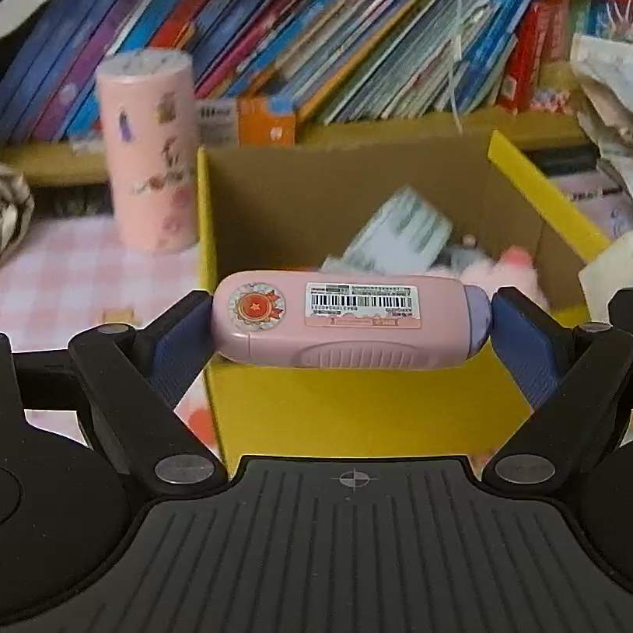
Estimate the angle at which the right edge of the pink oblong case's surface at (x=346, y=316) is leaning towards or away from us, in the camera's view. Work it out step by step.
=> Normal (right, down, forward): x=0.03, y=-0.44, z=-0.90
Result: Away by 5 deg.
